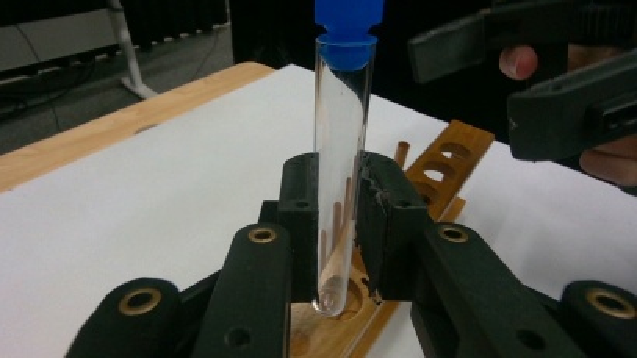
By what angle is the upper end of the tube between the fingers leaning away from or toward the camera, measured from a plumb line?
11° away

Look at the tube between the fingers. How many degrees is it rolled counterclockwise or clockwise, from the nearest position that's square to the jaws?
0°

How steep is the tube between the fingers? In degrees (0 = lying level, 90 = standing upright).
78°

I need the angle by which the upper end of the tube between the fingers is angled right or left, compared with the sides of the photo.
3° right

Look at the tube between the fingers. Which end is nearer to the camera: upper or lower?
upper

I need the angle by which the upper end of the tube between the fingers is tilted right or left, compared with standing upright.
5° left

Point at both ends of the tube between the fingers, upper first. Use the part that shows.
(344, 35) and (331, 316)

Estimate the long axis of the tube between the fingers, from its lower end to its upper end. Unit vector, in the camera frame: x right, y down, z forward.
x=0.01, y=-0.86, z=-0.50

